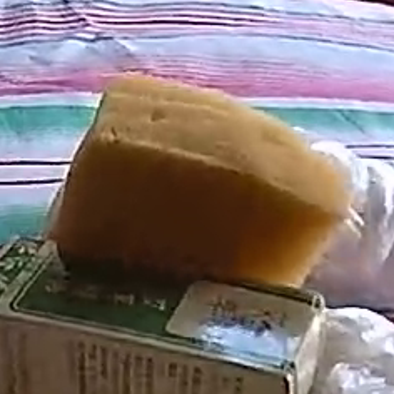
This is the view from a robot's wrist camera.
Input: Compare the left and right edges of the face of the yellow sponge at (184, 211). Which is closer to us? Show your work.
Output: Normal (right, down, forward): x=-0.14, y=0.18, z=-0.97
Result: Right
